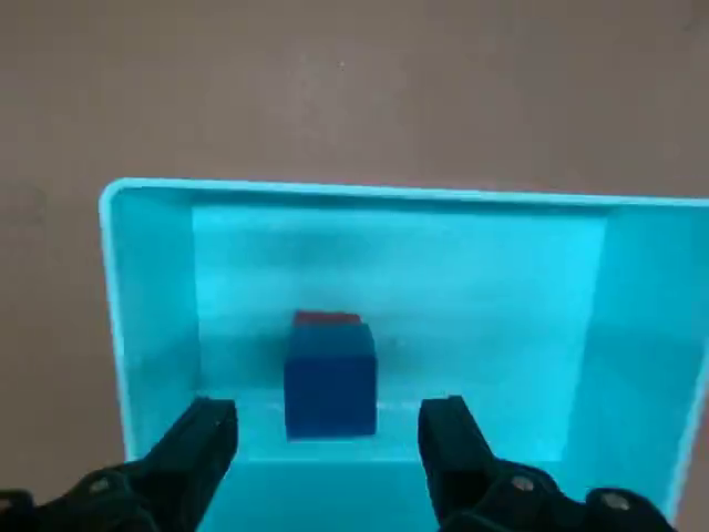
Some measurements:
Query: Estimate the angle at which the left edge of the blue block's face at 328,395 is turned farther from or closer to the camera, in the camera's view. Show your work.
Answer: Normal (right, down, forward): [0.07, 0.17, -0.98]
Result: 1 deg closer
